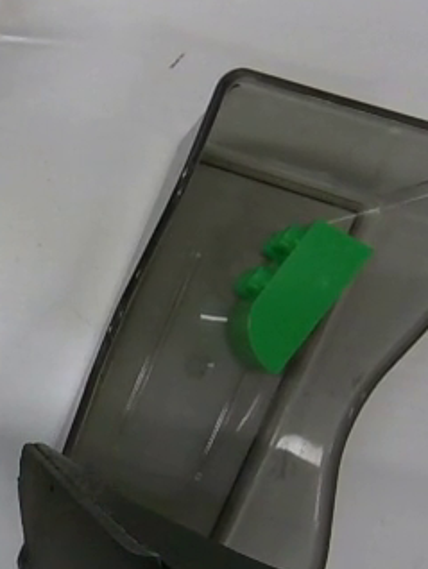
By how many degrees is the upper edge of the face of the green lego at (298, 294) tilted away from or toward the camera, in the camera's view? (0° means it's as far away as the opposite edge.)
Away by 2°

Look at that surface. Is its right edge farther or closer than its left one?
Farther

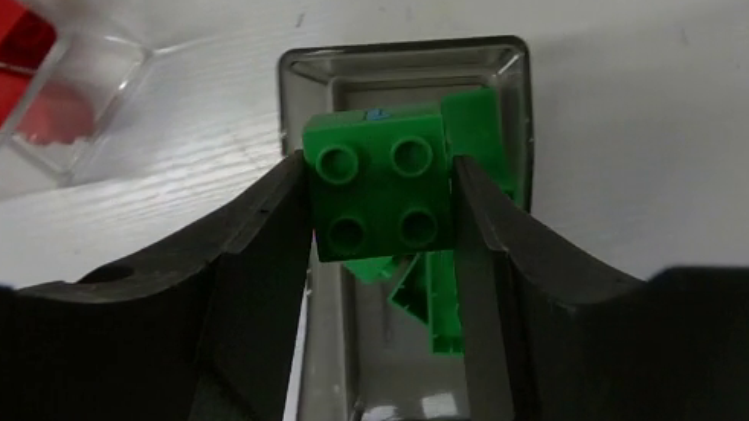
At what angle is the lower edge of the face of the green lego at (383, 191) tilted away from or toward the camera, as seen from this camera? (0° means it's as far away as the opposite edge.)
Away by 10°

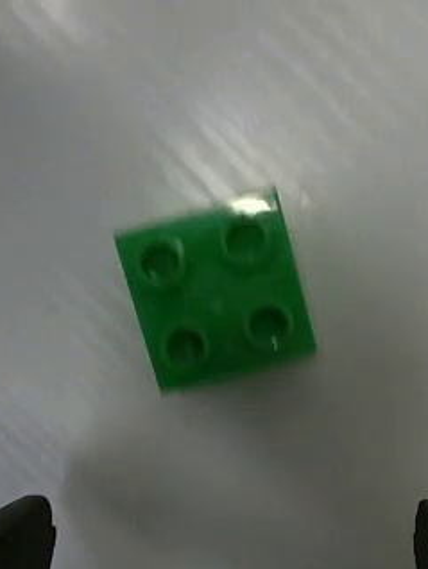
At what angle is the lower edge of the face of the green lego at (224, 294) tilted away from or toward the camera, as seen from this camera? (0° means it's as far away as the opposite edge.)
Toward by 1°

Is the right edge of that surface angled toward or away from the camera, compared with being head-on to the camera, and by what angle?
Toward by 5°

